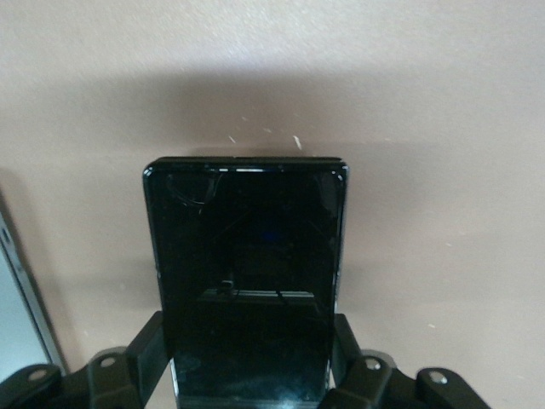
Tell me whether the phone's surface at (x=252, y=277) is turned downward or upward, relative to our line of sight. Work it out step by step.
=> Normal (right, down, forward): x=-0.02, y=0.32, z=-0.95
Result: downward
